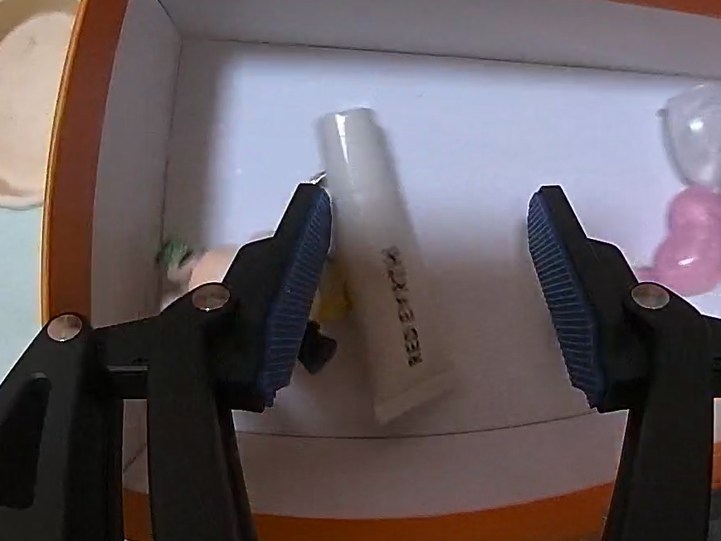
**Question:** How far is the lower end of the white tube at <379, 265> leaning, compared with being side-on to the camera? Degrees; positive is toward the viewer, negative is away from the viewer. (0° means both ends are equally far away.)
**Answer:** -6

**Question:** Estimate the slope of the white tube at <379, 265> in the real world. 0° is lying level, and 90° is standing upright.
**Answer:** 1 deg

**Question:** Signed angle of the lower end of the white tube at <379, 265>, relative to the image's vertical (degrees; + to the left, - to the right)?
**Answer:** -14

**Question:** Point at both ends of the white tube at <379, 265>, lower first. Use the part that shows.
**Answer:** <421, 416> and <342, 110>

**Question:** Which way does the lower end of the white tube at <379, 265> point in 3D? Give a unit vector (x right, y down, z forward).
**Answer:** (0.23, 0.97, 0.10)

